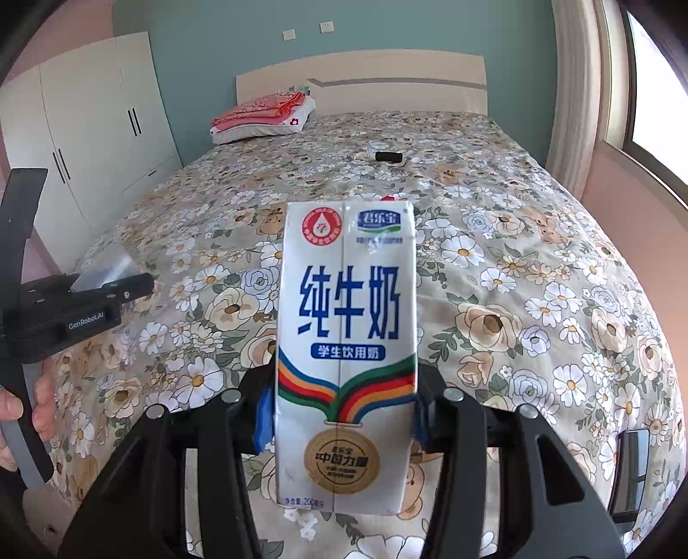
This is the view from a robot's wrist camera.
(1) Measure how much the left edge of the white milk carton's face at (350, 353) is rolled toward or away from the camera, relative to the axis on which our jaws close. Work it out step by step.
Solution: Normal (right, down, forward): [-0.11, -0.21, -0.97]
Line between the fingertips: [1.00, 0.00, 0.01]
Result: Away from the camera by 7 deg.
